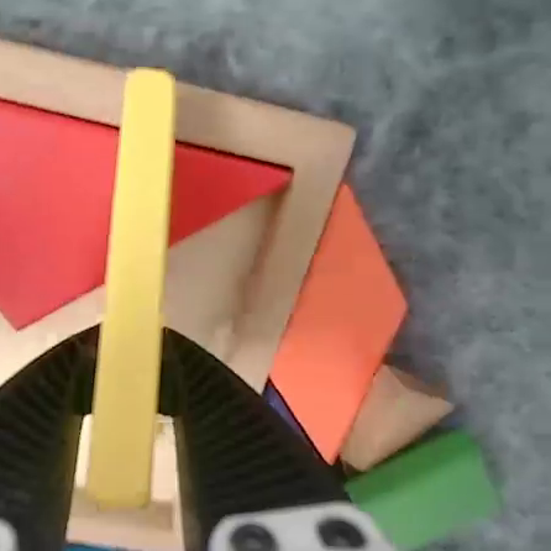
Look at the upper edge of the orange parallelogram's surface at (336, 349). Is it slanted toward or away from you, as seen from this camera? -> Toward
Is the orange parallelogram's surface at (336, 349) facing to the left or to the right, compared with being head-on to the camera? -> Right
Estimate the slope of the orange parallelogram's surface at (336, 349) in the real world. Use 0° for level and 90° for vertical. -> 3 deg
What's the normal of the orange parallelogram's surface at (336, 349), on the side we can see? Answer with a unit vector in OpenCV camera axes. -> (0.13, 0.44, -0.89)
